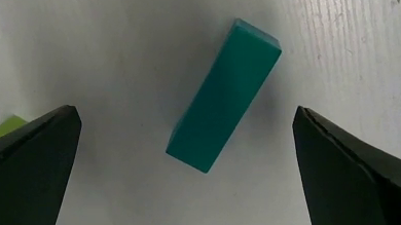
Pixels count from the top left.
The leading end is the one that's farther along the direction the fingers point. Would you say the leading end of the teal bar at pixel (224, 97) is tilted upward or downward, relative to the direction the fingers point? upward
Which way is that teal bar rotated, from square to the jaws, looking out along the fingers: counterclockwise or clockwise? clockwise
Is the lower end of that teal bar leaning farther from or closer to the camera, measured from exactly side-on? farther from the camera
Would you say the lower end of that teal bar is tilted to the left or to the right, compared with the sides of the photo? to the left
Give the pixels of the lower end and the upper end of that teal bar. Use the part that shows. (187, 164) and (260, 30)
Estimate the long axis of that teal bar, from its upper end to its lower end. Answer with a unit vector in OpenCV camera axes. x=-0.44, y=0.82, z=0.38
